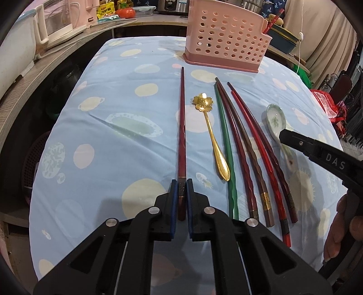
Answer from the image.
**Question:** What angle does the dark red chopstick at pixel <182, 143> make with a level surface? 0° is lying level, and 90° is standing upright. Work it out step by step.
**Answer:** Ends: upper <182, 67>; lower <181, 220>
Axis, lower to upper (right, down, forward): (0.01, -0.87, 0.50)
Up: (0.09, -0.50, -0.86)
Result: 0°.

